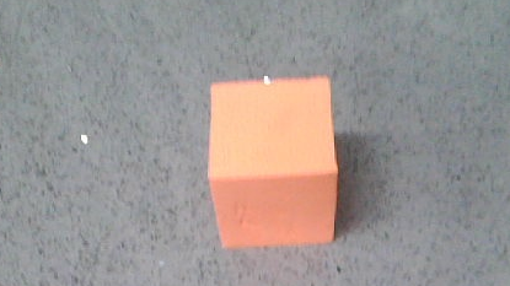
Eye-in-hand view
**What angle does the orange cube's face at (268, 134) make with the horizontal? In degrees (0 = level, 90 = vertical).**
0 deg

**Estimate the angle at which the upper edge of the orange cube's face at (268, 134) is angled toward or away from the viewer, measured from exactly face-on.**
42 deg away

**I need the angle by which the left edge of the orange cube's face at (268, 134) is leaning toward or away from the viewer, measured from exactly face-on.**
3 deg away

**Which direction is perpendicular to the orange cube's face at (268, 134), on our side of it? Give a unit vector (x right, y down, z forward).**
x=-0.06, y=-0.66, z=-0.75

